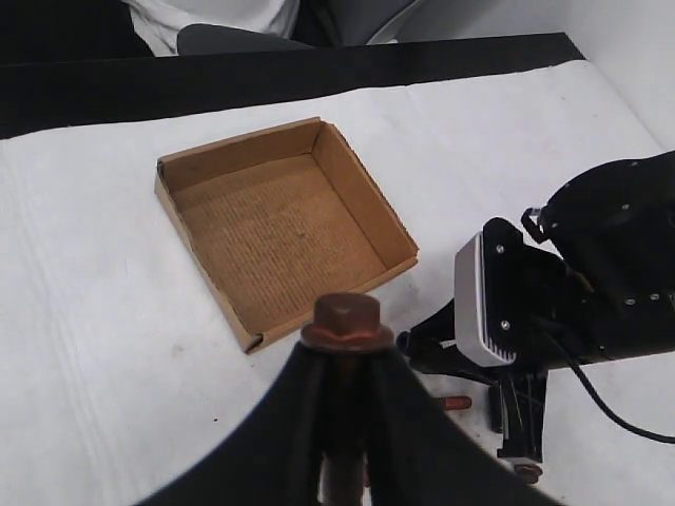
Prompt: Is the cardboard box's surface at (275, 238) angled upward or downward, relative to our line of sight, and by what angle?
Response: 29 degrees up

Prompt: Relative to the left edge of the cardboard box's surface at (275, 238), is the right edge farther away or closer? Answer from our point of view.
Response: Farther away

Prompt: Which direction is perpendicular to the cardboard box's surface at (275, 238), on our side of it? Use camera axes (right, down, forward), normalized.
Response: (0.37, -0.45, -0.81)

